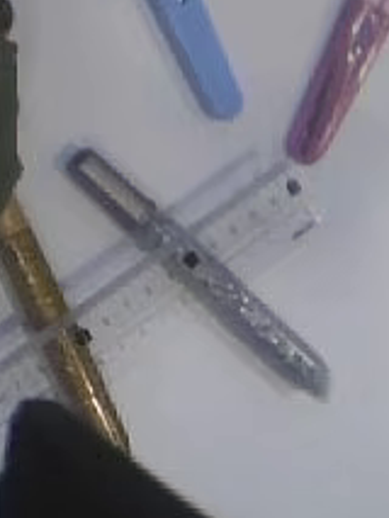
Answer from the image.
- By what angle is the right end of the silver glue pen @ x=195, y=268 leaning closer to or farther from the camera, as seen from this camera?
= 25 degrees farther from the camera
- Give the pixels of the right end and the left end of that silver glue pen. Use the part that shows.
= x=327, y=393 and x=75, y=156
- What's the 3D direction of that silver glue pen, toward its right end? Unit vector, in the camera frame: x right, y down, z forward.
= [0.63, 0.65, 0.42]
